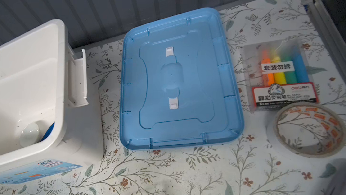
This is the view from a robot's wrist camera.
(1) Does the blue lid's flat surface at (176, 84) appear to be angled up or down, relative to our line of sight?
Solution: Up.
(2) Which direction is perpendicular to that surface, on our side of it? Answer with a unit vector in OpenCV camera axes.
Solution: x=-0.09, y=-0.54, z=-0.84
